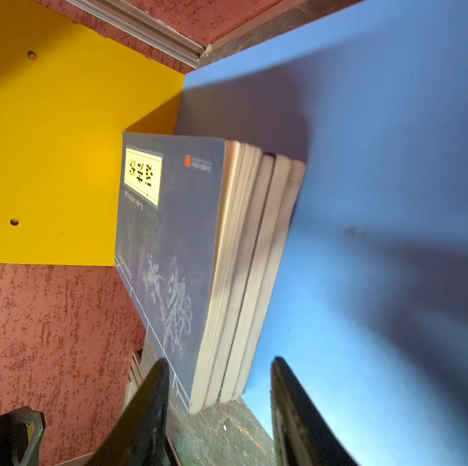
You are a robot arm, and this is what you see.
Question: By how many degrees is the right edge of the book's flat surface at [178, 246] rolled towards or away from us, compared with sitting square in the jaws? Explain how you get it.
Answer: Normal (right, down, forward): (-0.80, 0.01, -0.60)
Line between the fingertips: (1.00, 0.00, 0.08)
Result: 58 degrees towards us

